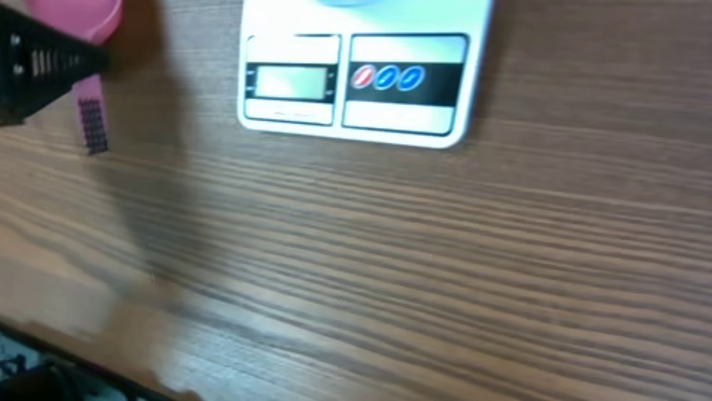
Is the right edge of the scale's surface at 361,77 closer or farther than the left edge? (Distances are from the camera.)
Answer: closer
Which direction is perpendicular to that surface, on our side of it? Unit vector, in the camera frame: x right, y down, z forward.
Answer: (-0.31, 0.17, -0.94)
